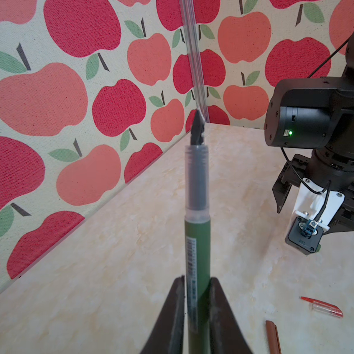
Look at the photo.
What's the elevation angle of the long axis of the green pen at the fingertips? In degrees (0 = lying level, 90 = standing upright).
55°
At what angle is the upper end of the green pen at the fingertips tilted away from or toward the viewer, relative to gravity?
away by 32°
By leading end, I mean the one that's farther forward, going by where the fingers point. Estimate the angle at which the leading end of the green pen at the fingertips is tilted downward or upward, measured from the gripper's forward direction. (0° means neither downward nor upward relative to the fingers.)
up by 67°
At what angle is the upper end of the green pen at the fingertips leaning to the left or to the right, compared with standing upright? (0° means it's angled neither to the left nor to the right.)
right by 19°
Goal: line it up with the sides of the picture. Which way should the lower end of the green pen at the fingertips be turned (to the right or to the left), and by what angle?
turn it right by 1°
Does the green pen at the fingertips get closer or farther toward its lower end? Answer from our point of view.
farther
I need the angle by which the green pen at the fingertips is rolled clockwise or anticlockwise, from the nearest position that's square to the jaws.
clockwise by 1°
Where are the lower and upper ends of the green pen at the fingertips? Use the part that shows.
[196, 353] and [198, 109]
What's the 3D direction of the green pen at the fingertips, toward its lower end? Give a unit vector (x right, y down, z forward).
x=0.00, y=1.00, z=0.08
